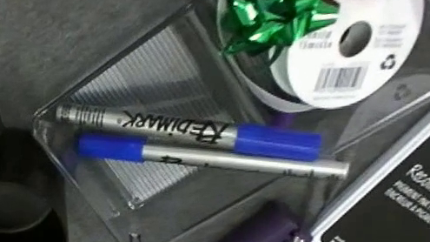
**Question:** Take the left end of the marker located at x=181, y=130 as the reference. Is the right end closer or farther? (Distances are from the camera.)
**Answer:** closer

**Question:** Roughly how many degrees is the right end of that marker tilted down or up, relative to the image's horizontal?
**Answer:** 8 degrees down

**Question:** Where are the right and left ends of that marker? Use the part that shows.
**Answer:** x=320, y=151 and x=55, y=111

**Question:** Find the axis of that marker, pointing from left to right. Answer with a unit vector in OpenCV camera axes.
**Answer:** [0.97, 0.18, -0.14]

